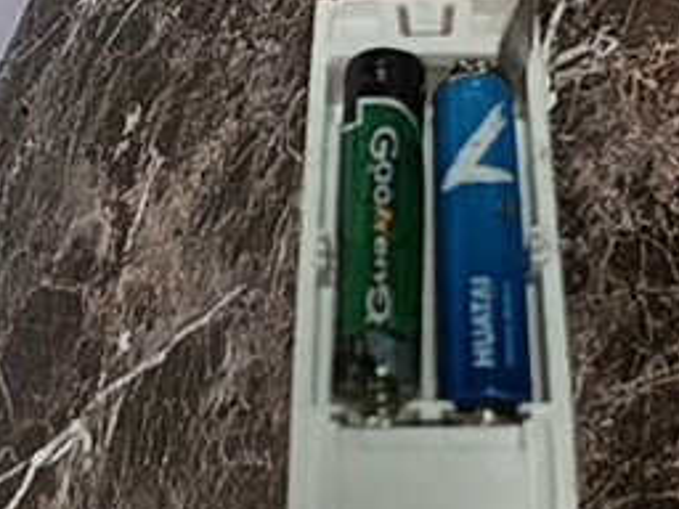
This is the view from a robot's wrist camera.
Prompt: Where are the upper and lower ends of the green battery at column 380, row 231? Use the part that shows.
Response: column 386, row 48 and column 374, row 415

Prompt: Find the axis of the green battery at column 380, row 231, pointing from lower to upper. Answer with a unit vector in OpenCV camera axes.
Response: [0.05, -0.88, 0.48]

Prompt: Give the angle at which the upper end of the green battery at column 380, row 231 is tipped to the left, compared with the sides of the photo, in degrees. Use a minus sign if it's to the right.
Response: -2

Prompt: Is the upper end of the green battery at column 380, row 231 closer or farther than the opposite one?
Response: Farther

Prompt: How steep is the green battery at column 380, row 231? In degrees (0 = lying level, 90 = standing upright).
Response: 3°

